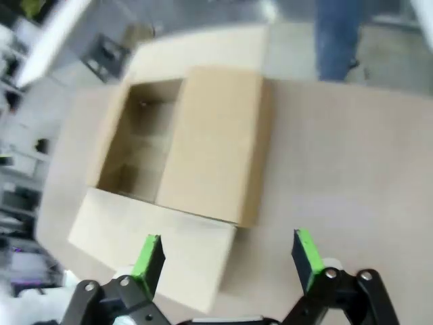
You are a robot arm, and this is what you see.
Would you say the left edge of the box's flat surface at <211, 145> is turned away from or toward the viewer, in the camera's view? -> away
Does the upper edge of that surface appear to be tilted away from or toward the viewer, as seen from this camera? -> away
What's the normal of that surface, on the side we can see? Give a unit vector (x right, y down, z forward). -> [-0.14, -0.24, -0.96]
